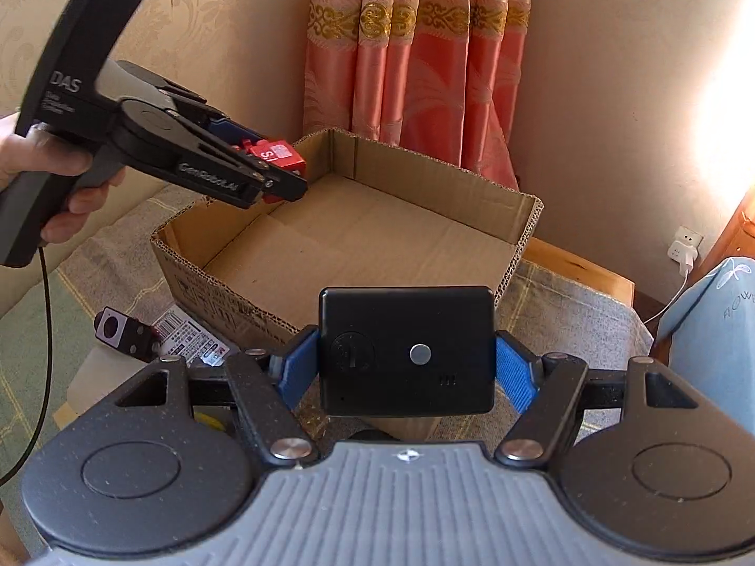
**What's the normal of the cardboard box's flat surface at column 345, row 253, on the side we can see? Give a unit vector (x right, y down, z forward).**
x=0.08, y=-0.67, z=-0.74

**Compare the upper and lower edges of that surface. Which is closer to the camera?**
the lower edge

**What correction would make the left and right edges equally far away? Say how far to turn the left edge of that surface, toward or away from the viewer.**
turn it 2° away from the viewer

